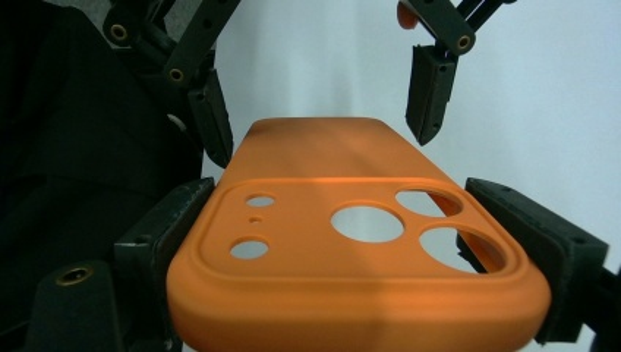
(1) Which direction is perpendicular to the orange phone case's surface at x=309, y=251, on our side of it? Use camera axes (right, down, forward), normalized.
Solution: [0.02, -0.89, -0.45]
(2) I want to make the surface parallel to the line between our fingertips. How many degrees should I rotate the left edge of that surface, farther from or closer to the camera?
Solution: turn it 1 deg farther from the camera
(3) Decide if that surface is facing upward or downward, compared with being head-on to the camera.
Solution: up
